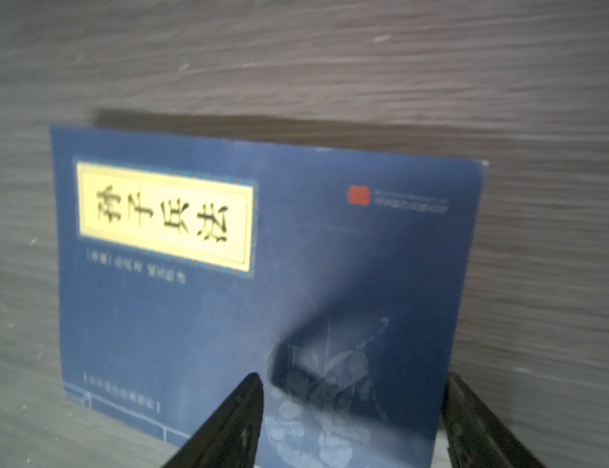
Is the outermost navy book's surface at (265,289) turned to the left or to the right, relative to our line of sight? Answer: left
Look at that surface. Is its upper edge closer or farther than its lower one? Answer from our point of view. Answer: closer
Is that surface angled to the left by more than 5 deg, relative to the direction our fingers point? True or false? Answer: true
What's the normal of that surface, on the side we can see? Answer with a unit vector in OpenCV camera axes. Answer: x=-0.42, y=0.08, z=-0.90
